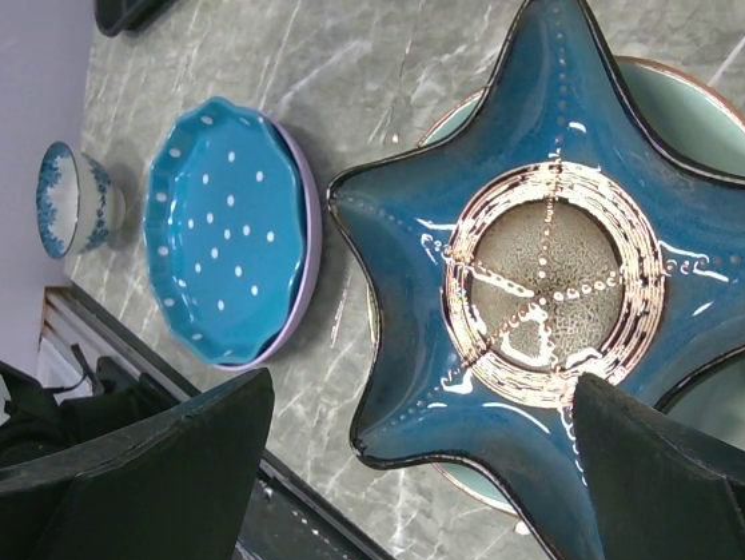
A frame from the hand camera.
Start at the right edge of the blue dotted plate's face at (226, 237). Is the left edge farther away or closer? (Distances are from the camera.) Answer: Farther away
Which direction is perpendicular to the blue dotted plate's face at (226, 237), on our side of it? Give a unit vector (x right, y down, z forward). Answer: [-0.65, 0.04, -0.76]
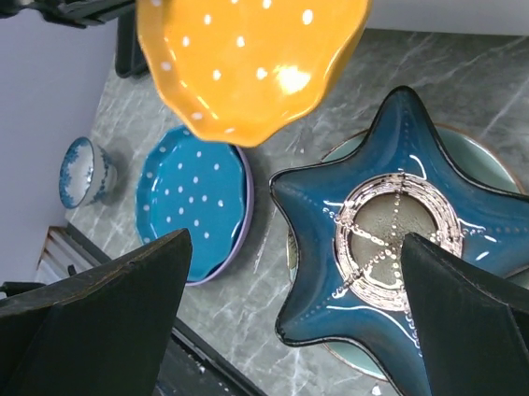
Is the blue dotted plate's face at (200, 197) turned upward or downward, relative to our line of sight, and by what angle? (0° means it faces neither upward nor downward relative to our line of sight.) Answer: 7 degrees upward
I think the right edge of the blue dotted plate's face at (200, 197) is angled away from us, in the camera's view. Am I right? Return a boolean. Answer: False
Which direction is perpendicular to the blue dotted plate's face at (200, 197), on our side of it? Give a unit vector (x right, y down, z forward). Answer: [-0.62, -0.08, -0.78]
